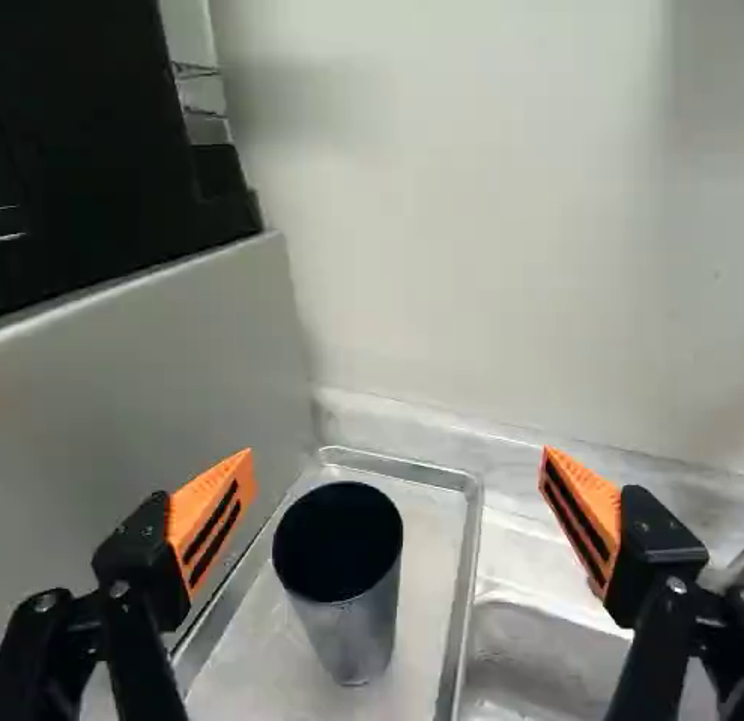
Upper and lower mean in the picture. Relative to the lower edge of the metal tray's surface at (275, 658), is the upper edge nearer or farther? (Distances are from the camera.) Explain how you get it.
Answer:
Normal (right, down, forward): (-0.05, -0.86, -0.51)
Result: farther
